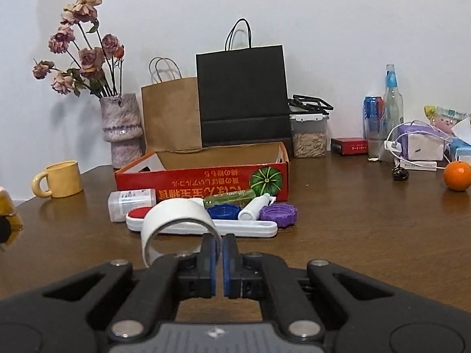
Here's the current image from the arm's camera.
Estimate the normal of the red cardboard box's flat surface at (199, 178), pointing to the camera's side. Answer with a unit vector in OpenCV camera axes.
x=-0.08, y=0.29, z=-0.95
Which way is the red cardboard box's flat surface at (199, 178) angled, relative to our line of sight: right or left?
Left.
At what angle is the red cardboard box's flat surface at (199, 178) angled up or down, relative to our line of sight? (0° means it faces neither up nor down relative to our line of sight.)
18° down.
